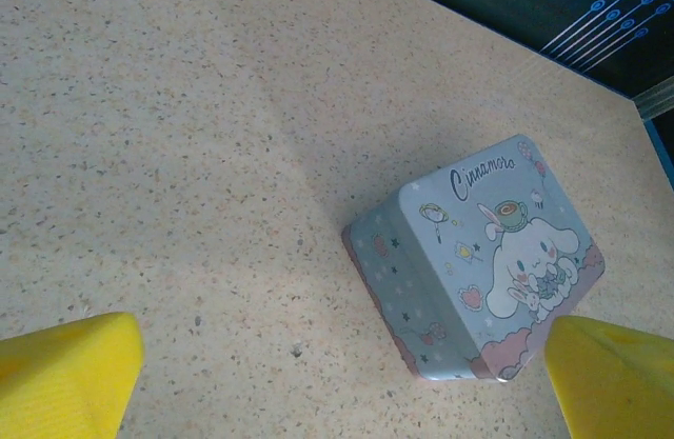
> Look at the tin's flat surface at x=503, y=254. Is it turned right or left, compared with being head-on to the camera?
Right
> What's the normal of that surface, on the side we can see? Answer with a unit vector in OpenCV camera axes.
[0.46, -0.34, -0.82]
